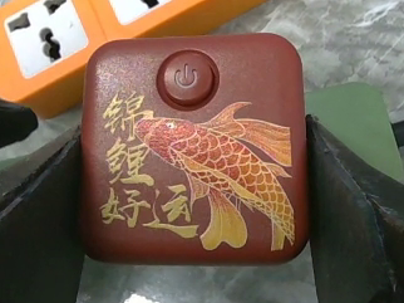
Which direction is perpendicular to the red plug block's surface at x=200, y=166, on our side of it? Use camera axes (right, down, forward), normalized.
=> x=-0.12, y=-0.14, z=-0.98
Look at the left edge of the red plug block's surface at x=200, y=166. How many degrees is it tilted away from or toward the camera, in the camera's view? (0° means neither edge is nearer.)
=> away by 7 deg
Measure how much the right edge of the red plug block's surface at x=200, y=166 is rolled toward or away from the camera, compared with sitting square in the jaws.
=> toward by 5 deg
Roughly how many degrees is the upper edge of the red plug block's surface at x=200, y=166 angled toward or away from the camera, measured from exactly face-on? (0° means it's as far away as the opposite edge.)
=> away by 6 deg
